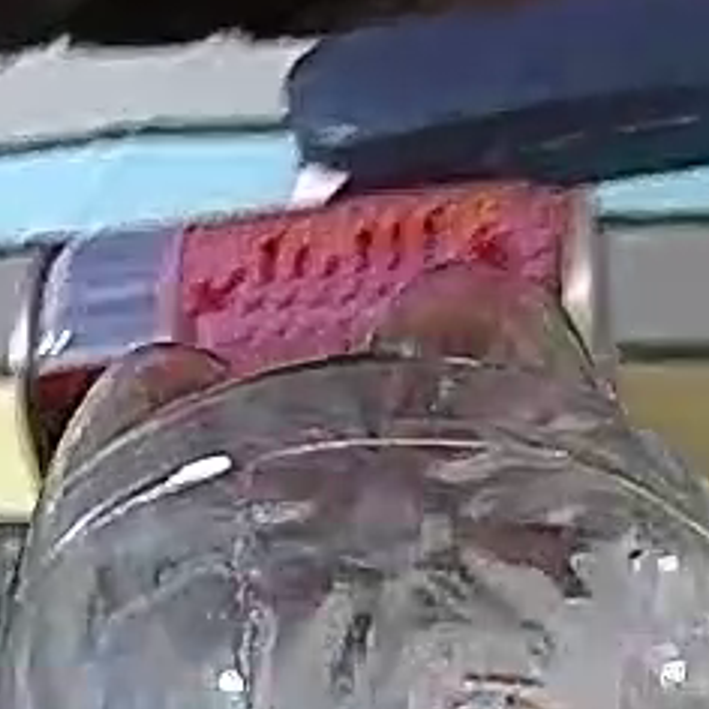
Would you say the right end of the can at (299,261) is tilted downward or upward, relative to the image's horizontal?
upward

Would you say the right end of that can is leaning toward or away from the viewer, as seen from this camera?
toward the viewer

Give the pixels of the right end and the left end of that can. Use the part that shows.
(596,207) and (3,325)

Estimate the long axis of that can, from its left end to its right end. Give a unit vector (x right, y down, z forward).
x=0.97, y=-0.18, z=-0.14

